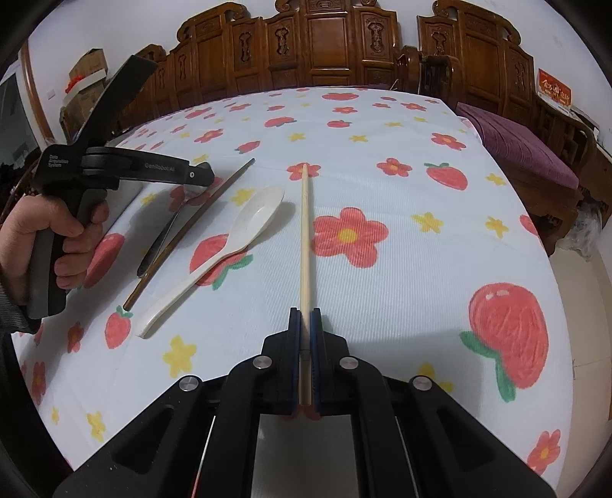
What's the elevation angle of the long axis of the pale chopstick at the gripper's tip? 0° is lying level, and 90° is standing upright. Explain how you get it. Ends: lower <306, 406>; upper <304, 164>
Axis, upper to lower (right, down, forward): (0.01, 0.77, -0.64)
Up: (-0.11, -0.64, -0.76)
Result: 0 degrees
